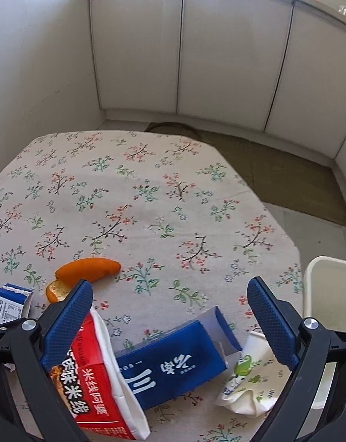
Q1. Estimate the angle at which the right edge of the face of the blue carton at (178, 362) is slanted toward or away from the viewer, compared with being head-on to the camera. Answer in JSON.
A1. {"direction": "away", "degrees": 5}

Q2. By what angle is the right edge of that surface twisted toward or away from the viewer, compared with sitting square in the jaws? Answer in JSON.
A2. {"direction": "away", "degrees": 2}

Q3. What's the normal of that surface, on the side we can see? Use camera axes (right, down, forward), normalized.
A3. [0.06, -0.57, -0.82]

